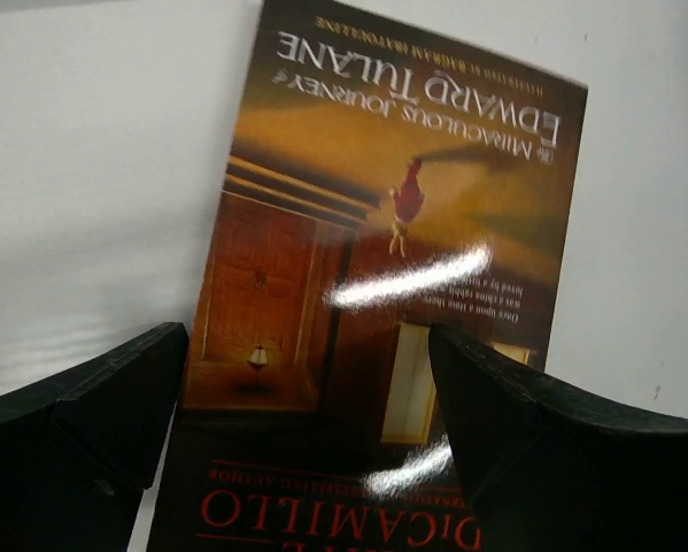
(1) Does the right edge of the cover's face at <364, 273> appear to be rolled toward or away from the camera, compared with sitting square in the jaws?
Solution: Away from the camera.
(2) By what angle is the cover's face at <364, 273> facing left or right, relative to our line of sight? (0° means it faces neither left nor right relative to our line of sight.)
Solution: 19° right.
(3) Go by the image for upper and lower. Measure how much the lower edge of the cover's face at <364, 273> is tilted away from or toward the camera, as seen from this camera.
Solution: 3° toward the camera.
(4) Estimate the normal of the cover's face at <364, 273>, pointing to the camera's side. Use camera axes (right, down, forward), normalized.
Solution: x=0.28, y=-0.04, z=-0.96
